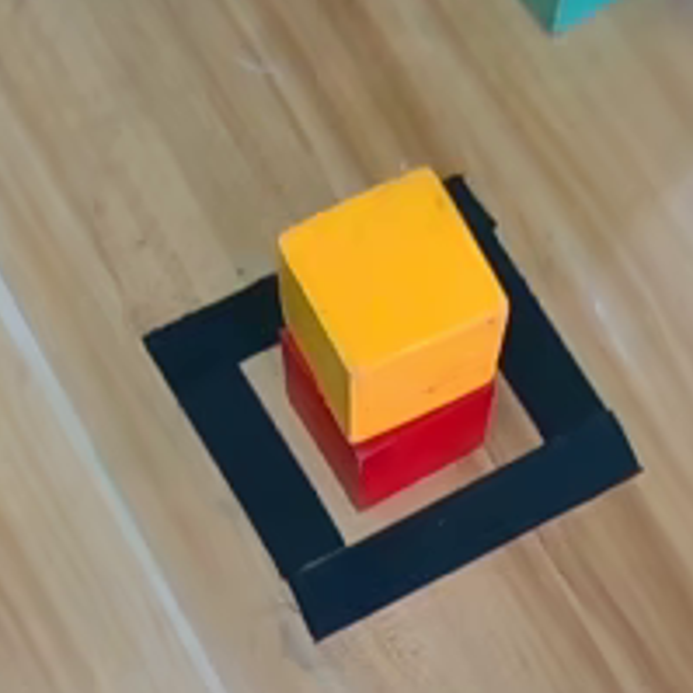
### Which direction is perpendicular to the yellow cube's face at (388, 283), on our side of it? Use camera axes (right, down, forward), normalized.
x=-0.04, y=-0.41, z=-0.91

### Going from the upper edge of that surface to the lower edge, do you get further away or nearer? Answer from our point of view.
Nearer

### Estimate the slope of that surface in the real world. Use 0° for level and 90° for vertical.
3°

